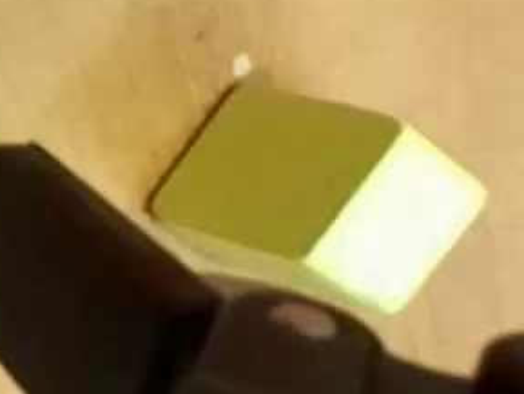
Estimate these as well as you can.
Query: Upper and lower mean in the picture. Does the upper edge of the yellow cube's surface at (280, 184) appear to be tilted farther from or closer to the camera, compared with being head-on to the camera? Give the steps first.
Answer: Normal (right, down, forward): [-0.40, -0.41, -0.82]
Result: Farther
